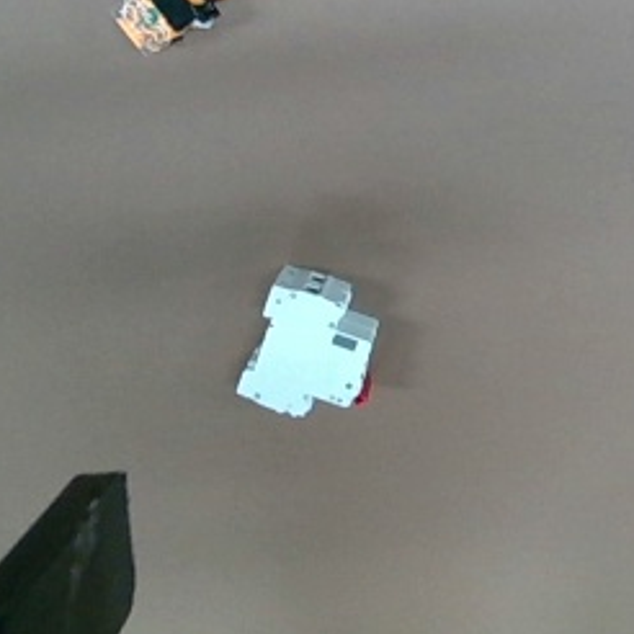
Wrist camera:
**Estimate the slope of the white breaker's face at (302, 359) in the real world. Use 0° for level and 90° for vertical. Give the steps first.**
Normal (right, down, forward): (-0.17, 0.37, -0.91)
Up: (-0.18, 0.38, -0.91)
Result: 1 deg

